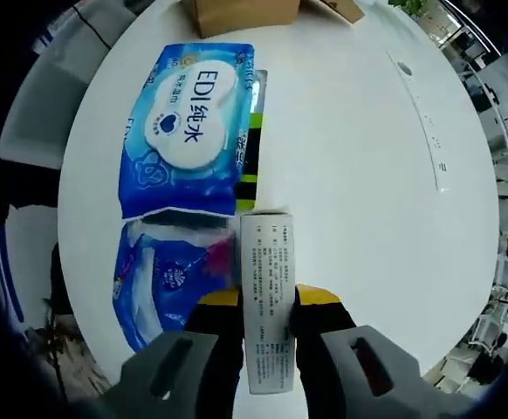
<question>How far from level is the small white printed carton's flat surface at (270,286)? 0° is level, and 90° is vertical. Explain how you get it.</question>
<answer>Normal (right, down, forward): x=0.00, y=-0.17, z=-0.98
Up: x=0.02, y=-0.07, z=-1.00
Result: 6°</answer>
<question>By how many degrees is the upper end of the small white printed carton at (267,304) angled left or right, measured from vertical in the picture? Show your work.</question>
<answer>Ends: upper (265,210); lower (269,394)
Result: 1° left</answer>
